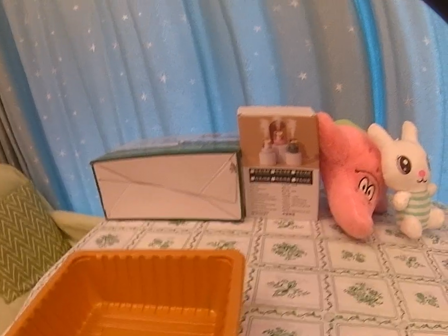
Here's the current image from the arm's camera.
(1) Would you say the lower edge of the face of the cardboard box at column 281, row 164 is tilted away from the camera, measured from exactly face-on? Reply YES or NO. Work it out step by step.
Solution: Normal (right, down, forward): [-0.15, 0.26, -0.95]
Result: YES
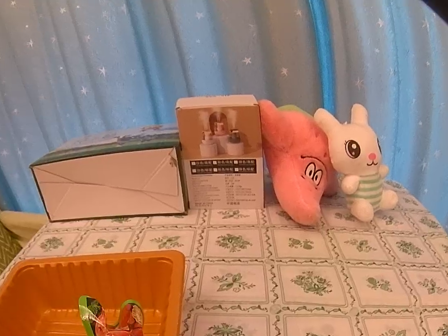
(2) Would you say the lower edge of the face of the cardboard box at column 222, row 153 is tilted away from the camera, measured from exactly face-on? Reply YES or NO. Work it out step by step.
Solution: Normal (right, down, forward): [0.00, 0.32, -0.95]
Result: YES
